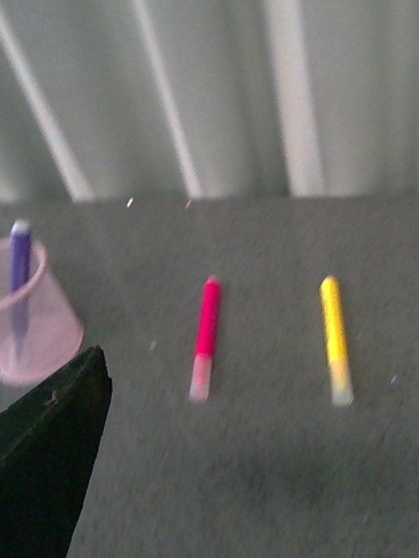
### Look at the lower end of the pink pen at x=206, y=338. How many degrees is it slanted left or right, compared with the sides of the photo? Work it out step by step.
Ends: lower x=198, y=402; upper x=214, y=276
Result: 7 degrees left

